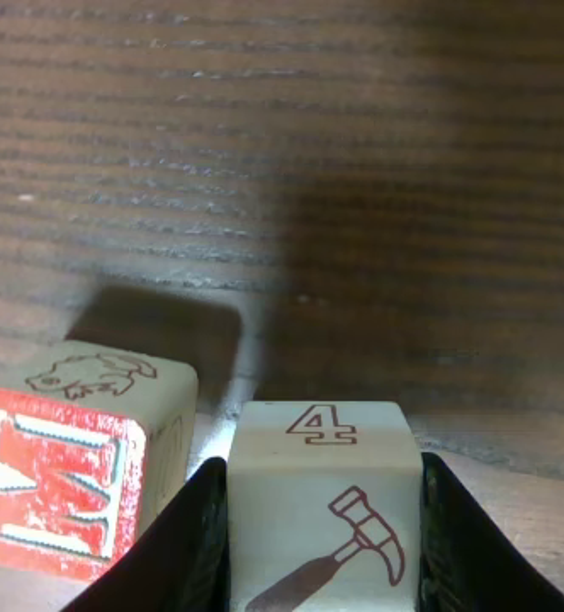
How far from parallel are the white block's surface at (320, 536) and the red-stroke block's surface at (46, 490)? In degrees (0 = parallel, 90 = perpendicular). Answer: 5 degrees.
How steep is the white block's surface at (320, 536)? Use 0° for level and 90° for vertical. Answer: 5 degrees.
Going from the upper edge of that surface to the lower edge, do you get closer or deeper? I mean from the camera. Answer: Deeper.
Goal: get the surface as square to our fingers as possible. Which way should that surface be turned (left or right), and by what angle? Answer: 0 degrees.
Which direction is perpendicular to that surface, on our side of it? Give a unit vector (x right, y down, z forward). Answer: (-0.07, 0.10, -0.99)
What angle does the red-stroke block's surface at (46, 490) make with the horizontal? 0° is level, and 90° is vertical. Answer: 1 degree.
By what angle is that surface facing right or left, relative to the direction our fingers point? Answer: 4 degrees left.
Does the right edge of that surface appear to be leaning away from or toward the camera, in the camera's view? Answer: Toward.
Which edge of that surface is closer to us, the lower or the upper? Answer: Upper.
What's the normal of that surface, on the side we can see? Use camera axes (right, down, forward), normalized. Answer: (-0.13, 0.14, -0.98)
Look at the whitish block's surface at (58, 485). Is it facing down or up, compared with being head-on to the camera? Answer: Down.
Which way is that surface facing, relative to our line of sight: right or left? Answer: Left.
